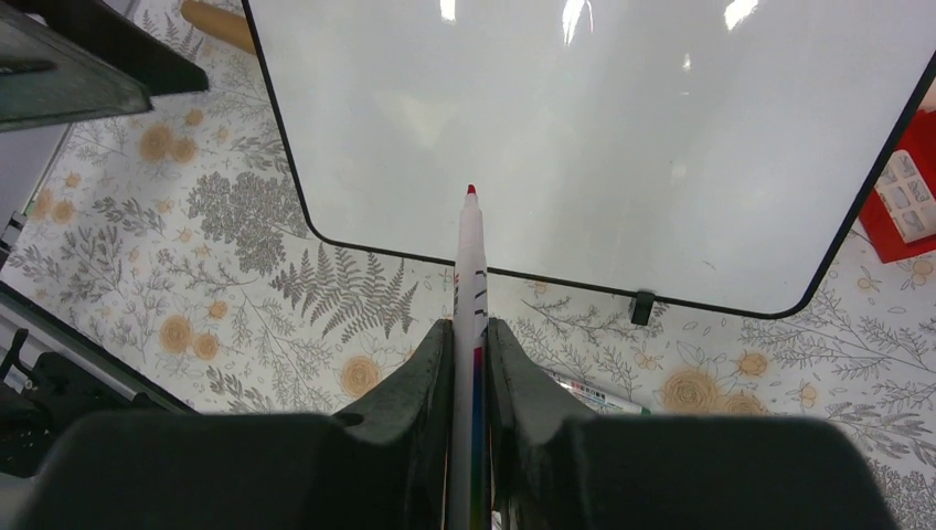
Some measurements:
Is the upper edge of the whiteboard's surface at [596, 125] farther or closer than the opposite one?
closer

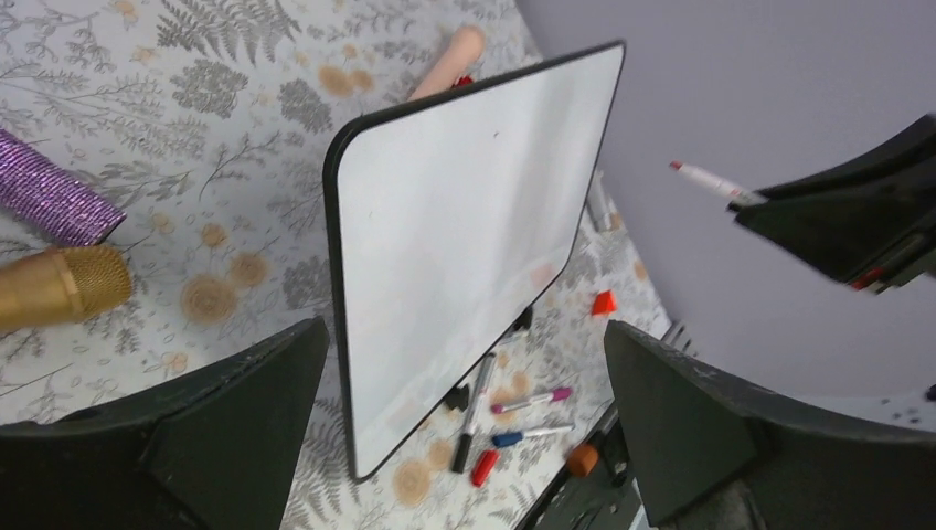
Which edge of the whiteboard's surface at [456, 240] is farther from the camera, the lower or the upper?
the lower edge

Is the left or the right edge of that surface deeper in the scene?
the right edge

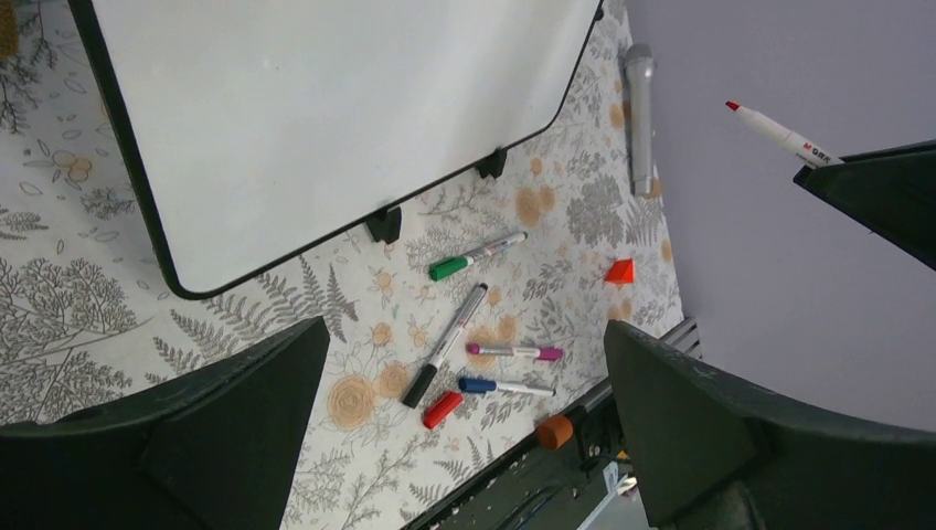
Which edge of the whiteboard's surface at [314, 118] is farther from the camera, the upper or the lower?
the lower edge

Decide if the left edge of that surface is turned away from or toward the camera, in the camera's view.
toward the camera

